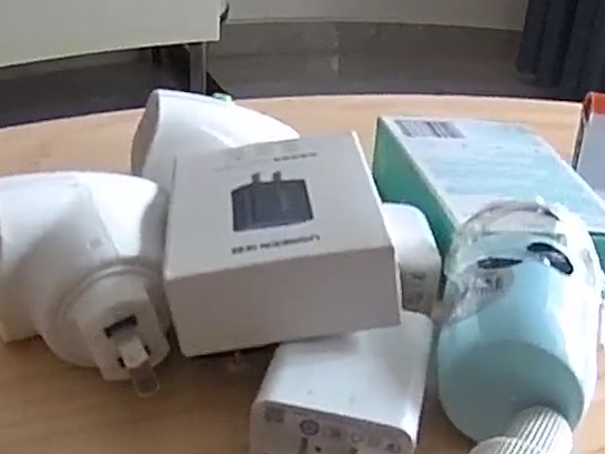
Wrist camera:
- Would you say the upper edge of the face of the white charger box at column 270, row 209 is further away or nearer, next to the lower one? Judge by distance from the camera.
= further away
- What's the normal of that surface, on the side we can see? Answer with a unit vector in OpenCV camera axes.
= x=-0.13, y=-0.86, z=-0.50
